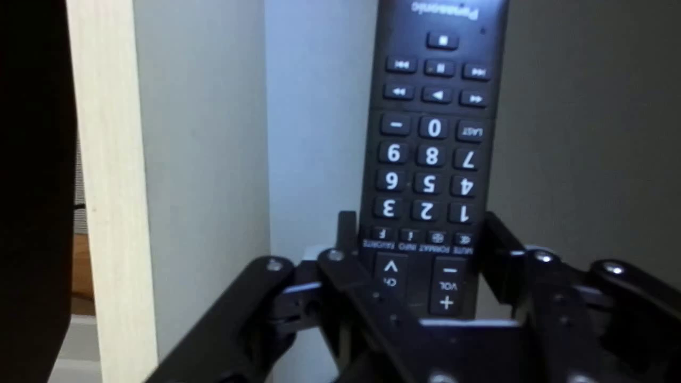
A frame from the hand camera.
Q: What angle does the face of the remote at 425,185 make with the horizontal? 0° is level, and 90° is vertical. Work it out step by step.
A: Normal (right, down, forward): (-0.03, 0.00, -1.00)
Up: (-0.09, 0.17, -0.98)
Result: 10°
